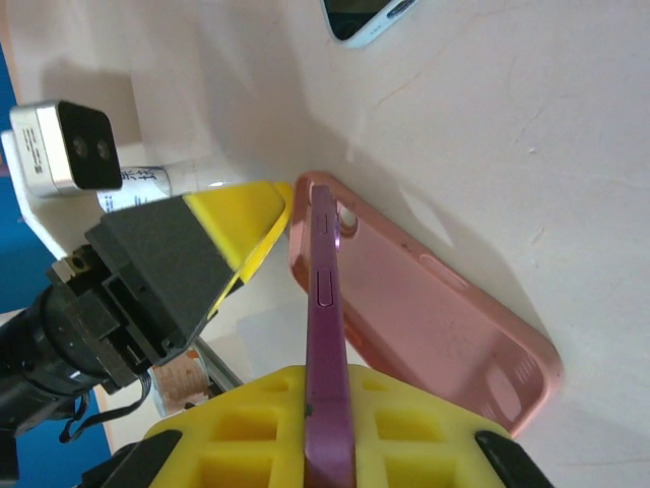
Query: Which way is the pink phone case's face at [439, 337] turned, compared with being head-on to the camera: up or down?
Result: Down
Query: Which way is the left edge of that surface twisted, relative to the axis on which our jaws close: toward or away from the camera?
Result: Away from the camera
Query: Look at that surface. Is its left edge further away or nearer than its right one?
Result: Further away
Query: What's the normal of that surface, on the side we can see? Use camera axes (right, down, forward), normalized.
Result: x=-0.81, y=0.23, z=-0.54
